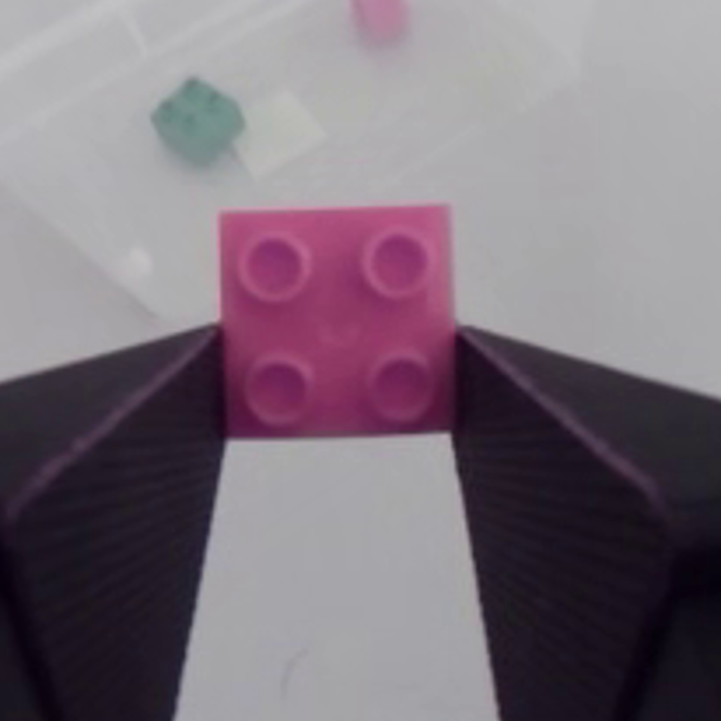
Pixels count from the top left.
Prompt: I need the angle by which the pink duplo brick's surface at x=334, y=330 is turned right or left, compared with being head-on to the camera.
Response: 0 deg

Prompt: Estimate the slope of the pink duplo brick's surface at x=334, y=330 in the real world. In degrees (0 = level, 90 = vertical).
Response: 28 deg

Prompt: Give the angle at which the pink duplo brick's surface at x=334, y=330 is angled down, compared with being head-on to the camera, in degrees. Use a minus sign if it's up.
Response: 3

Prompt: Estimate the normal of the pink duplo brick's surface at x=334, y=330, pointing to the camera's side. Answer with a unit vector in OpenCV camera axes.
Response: [0.03, 0.10, -0.99]

